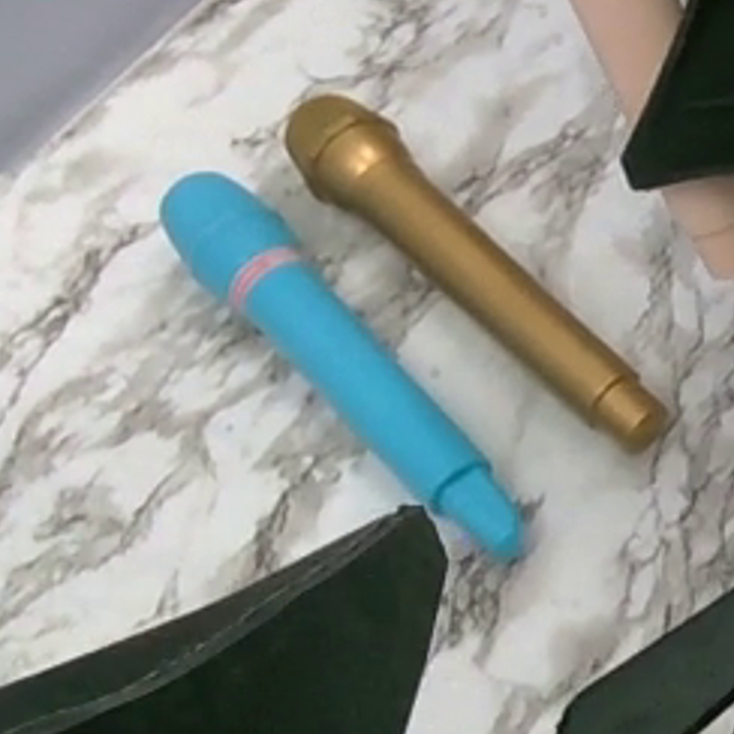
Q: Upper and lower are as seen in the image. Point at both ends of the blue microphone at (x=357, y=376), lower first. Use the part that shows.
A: (x=522, y=551) and (x=175, y=183)
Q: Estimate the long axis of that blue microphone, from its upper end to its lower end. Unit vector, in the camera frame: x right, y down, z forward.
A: (0.56, 0.63, -0.54)
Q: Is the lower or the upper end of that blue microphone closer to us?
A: Lower.
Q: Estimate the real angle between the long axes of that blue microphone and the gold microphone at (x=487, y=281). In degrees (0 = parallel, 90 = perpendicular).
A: 1 degree.
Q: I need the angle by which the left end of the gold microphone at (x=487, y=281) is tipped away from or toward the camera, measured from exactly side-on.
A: 34 degrees away.
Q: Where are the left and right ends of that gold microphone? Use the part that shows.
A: (x=298, y=107) and (x=658, y=439)
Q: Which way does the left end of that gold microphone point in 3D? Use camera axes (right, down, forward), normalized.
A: (-0.57, -0.61, 0.55)
